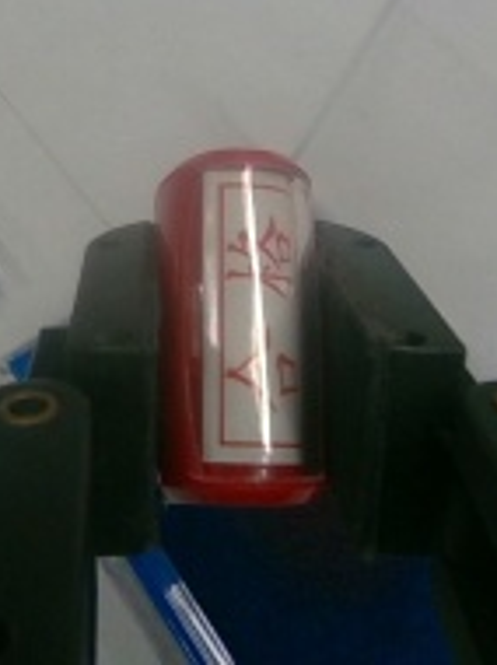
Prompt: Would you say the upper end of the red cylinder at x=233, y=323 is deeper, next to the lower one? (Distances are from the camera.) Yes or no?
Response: Yes.

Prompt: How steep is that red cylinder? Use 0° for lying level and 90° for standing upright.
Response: 8 degrees.

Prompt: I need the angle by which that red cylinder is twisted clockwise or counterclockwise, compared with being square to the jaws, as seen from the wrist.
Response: 0 degrees.

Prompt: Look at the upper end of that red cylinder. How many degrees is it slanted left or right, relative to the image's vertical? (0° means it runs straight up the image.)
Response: 2 degrees left.

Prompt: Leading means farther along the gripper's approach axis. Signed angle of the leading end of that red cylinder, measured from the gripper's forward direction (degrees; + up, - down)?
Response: 52

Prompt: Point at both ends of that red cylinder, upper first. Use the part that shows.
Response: x=228, y=151 and x=238, y=502

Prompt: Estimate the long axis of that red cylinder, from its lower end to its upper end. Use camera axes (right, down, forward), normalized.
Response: (-0.03, -0.97, 0.22)

